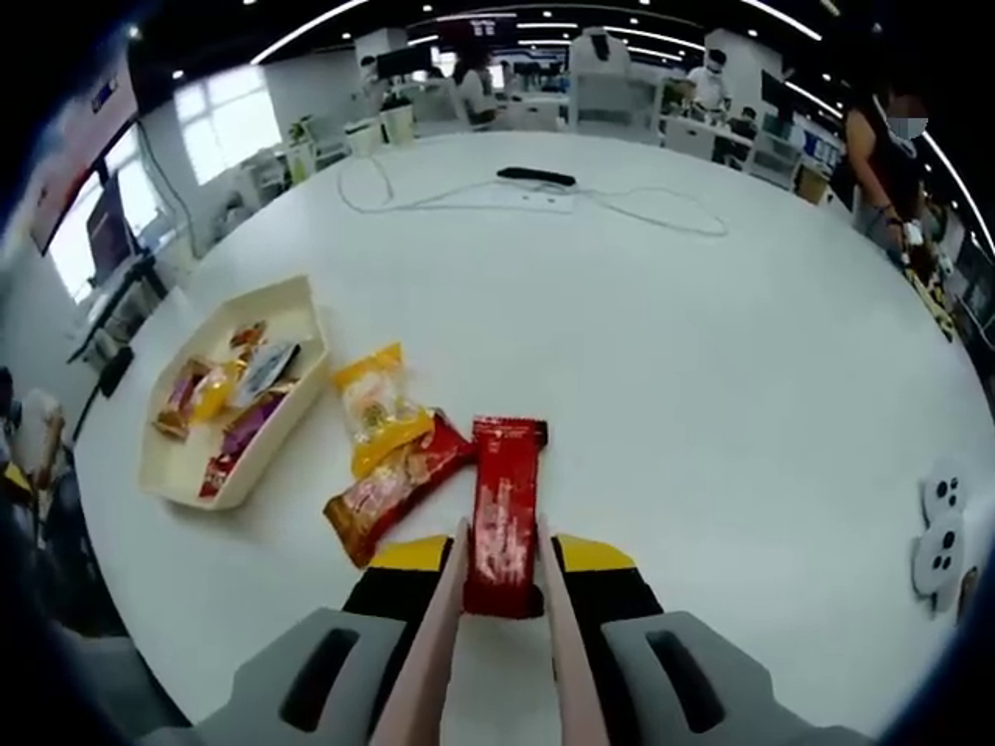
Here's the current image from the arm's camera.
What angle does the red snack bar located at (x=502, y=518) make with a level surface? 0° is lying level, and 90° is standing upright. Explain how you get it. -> Ends: upper (x=508, y=418); lower (x=495, y=617)
Axis, lower to upper (right, down, forward): (0.07, -0.78, 0.62)
Up: (-0.07, -0.63, -0.77)
Result: 0°
